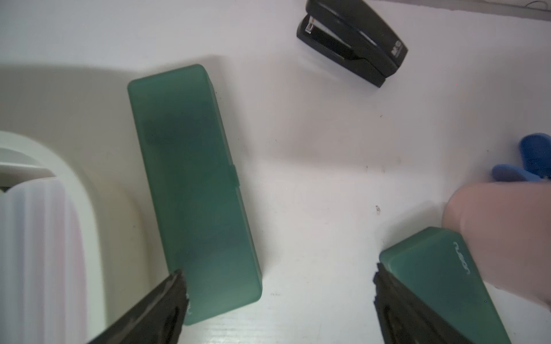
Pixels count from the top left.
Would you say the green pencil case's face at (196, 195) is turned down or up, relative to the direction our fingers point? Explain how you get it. Normal (right, down, forward): x=0.04, y=-0.09, z=-1.00
Fingers: x=0.01, y=-0.45, z=0.89
Result: Up.
